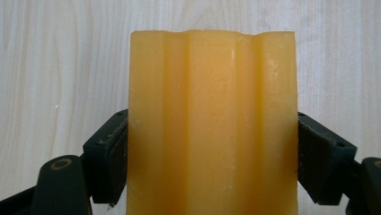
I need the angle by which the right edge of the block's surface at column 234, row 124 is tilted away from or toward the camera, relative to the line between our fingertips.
4 degrees away
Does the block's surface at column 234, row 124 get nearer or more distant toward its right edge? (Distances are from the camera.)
more distant
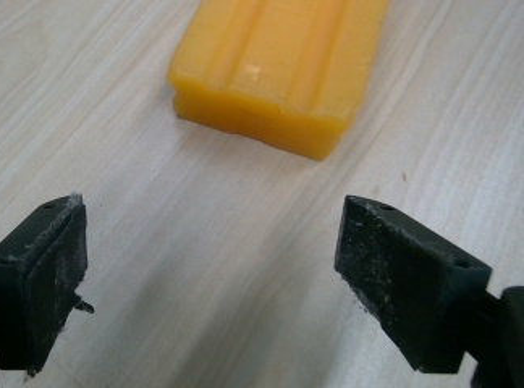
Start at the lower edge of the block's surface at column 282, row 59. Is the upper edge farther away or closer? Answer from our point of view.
farther away
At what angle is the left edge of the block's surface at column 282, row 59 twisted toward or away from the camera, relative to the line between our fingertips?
4 degrees away
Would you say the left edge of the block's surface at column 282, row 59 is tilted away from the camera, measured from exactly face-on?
no
